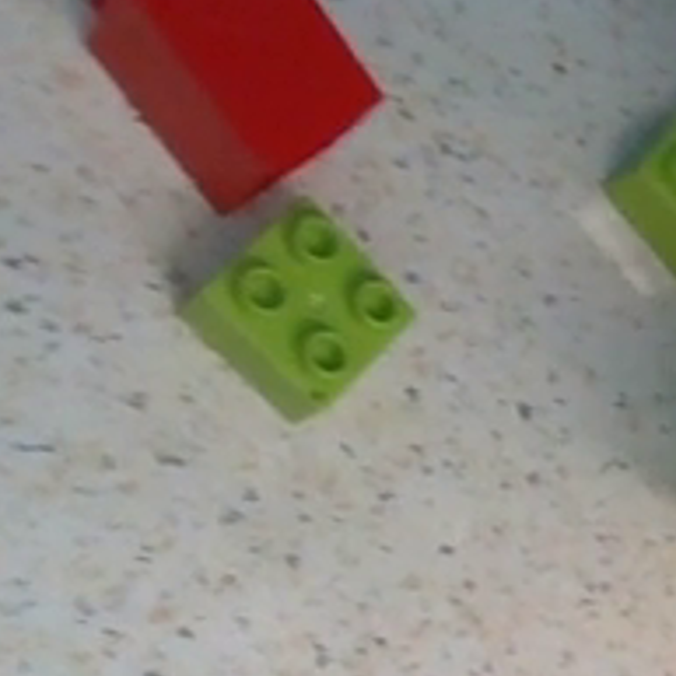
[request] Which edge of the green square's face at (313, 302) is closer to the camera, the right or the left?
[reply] the left edge
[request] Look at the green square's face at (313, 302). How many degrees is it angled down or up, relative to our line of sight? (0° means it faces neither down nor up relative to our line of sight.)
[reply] 13 deg up
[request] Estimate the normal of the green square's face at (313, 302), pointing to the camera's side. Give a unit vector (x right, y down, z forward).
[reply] (0.32, -0.19, -0.93)
